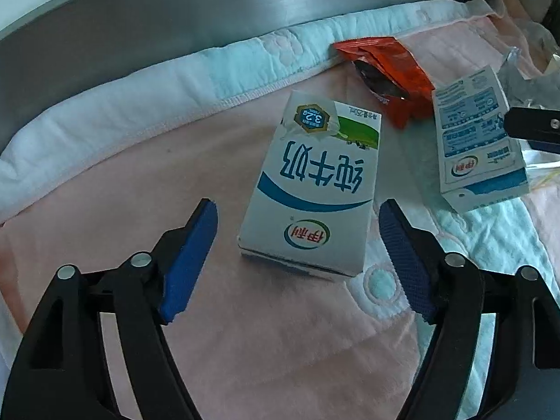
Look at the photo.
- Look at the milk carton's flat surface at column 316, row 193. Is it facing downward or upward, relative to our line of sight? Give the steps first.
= Normal (right, down, forward): x=0.06, y=-0.36, z=-0.93
Result: up
